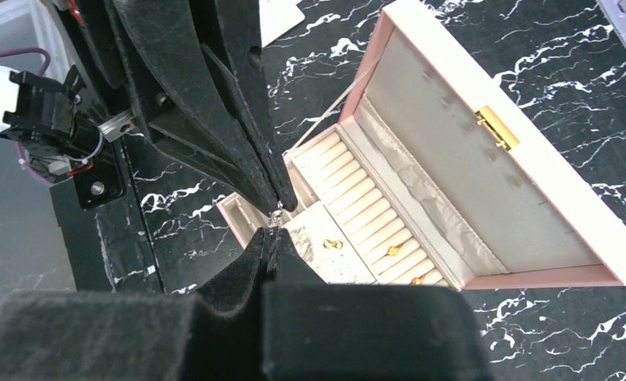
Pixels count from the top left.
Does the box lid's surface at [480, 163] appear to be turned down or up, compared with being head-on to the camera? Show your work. Normal (right, down, forward): [-0.81, 0.55, -0.20]
Result: down
